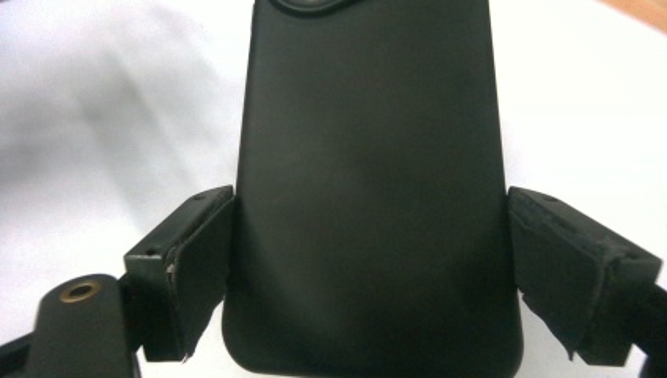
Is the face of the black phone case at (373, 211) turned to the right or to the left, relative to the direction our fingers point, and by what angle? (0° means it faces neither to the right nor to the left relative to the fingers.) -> left by 4°
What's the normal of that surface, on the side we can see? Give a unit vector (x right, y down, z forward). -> x=-0.05, y=-0.16, z=-0.99
